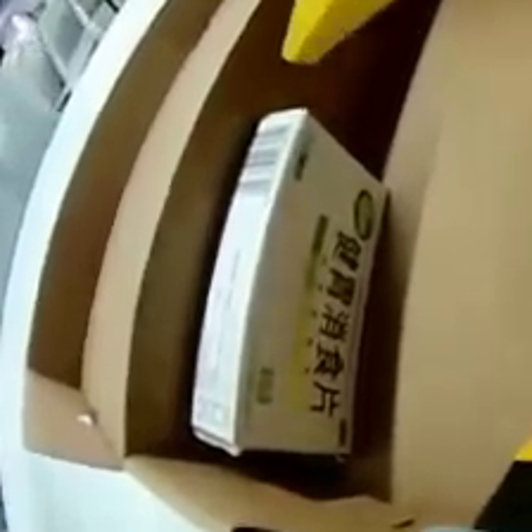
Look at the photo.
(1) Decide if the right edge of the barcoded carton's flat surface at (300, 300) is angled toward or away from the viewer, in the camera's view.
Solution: Away.
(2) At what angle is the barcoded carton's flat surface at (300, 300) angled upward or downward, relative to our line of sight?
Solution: 4° down.
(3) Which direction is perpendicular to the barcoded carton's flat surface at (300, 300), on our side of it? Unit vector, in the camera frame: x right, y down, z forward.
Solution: x=0.66, y=0.02, z=-0.75
